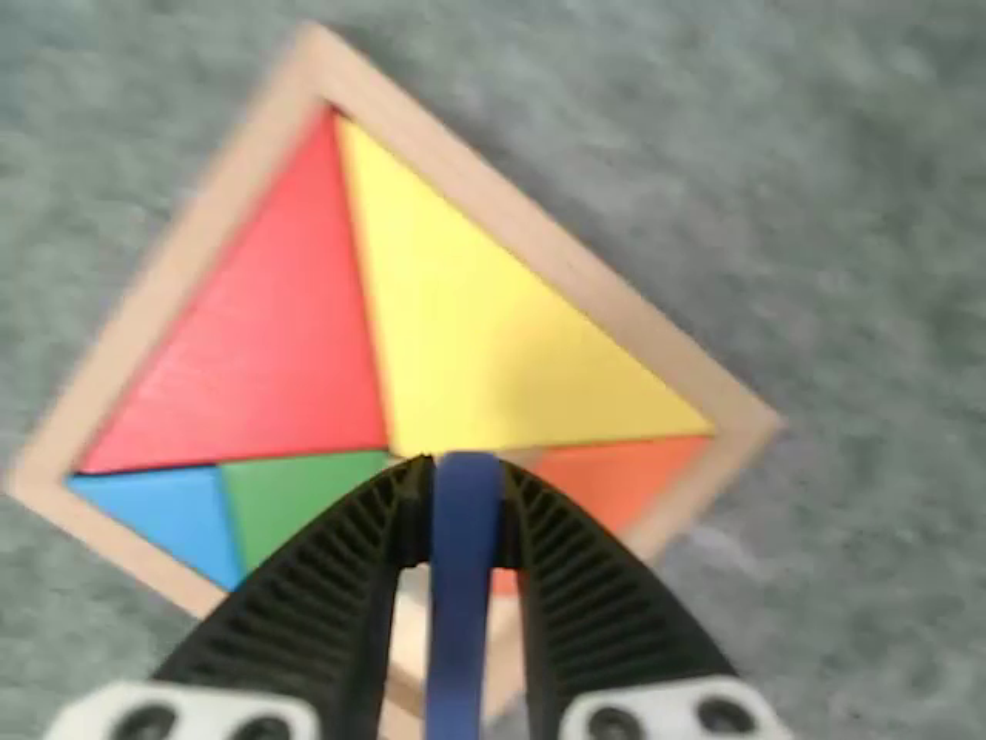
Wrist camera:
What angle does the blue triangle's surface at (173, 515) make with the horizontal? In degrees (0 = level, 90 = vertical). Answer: 1 degree.
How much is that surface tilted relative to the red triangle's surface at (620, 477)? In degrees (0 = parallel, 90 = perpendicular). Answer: 1 degree.
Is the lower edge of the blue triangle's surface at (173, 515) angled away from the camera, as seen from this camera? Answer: Yes.
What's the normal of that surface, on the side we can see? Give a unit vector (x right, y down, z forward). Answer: [0.01, 0.30, -0.95]
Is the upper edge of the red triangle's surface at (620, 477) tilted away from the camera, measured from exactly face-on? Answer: No.
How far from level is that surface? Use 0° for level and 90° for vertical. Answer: 2 degrees.
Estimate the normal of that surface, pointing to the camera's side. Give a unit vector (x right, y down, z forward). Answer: [0.00, 0.31, -0.95]
